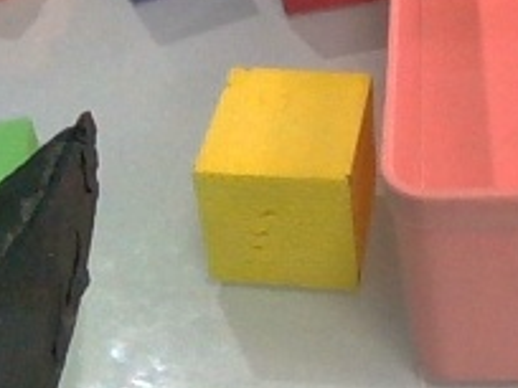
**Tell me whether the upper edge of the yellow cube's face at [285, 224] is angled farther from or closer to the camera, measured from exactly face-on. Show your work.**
Normal (right, down, forward): x=-0.23, y=0.73, z=-0.65
Result: closer

